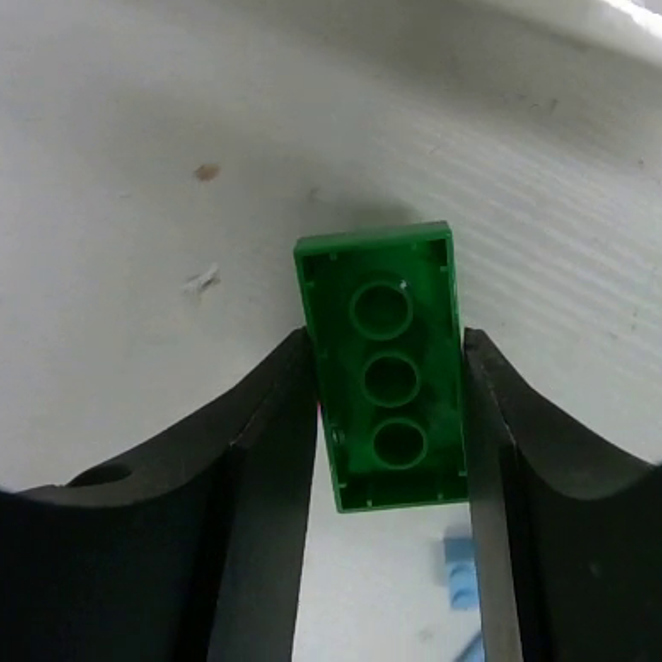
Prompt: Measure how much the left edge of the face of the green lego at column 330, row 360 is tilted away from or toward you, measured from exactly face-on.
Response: 6° away.

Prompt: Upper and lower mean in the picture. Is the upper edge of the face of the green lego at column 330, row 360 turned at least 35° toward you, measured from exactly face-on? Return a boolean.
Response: False

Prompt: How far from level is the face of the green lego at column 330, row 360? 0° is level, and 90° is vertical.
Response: 2°.

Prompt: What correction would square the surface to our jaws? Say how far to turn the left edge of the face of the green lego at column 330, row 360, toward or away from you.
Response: Turn it 1° away from me.

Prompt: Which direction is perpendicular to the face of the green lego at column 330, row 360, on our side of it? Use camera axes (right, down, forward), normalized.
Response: (-0.10, 0.36, -0.93)

